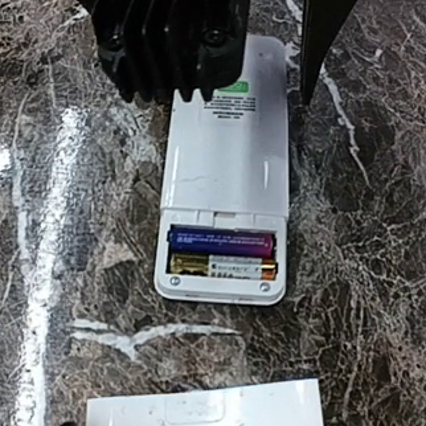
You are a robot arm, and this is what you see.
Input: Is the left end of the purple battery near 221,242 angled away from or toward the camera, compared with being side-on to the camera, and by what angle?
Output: 2 degrees away
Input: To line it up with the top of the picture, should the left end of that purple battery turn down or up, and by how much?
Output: turn it 5 degrees down
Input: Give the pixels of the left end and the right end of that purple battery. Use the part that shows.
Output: 168,238 and 274,246
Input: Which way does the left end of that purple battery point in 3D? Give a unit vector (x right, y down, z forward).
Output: [-1.00, -0.08, 0.06]
